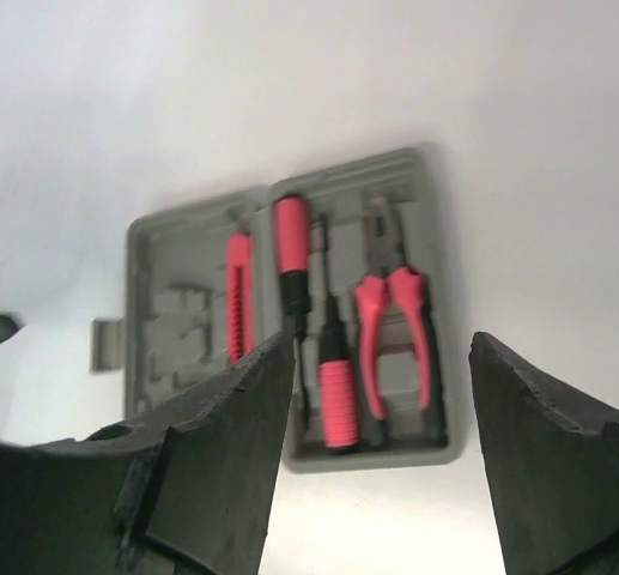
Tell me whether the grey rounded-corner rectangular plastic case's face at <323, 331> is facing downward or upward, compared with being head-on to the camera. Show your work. Normal (right, down, forward): x=-0.50, y=-0.24, z=-0.83
Result: up
